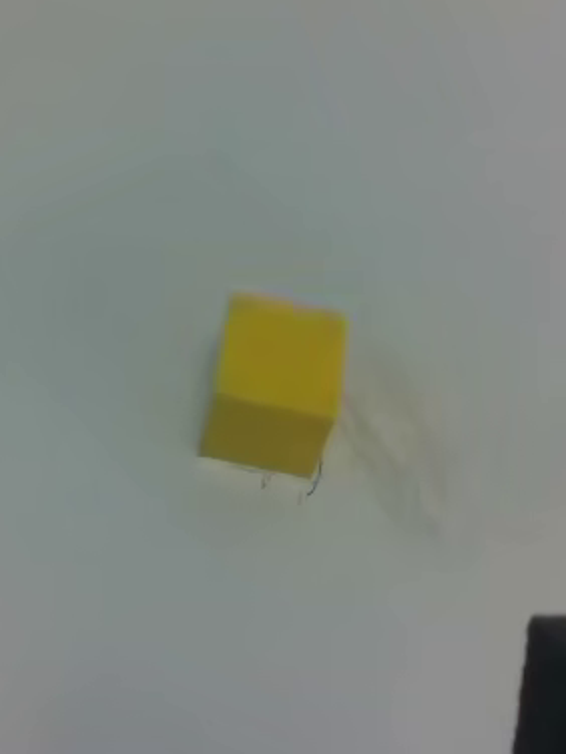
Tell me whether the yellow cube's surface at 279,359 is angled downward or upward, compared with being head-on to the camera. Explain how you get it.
Normal (right, down, forward): (0.16, -0.55, -0.82)
Result: up
